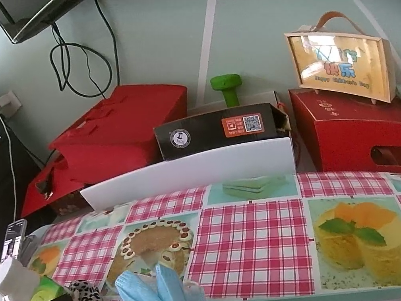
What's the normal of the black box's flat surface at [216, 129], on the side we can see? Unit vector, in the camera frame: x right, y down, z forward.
[-0.16, 0.09, -0.98]
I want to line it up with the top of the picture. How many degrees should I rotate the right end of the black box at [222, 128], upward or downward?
Turn it 13° down.
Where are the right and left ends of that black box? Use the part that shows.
[288, 117] and [158, 147]
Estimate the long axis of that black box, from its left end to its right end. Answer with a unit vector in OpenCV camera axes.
[0.95, -0.27, -0.18]
